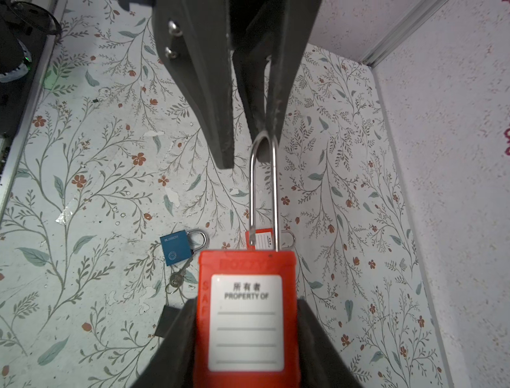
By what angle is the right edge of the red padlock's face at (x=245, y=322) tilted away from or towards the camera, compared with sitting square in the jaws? 1 deg away from the camera.
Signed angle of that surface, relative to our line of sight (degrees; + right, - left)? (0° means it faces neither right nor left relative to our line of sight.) 2
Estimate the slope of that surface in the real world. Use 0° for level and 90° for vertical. 20 deg.
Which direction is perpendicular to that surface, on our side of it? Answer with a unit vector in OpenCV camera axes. x=0.07, y=-0.19, z=-0.98
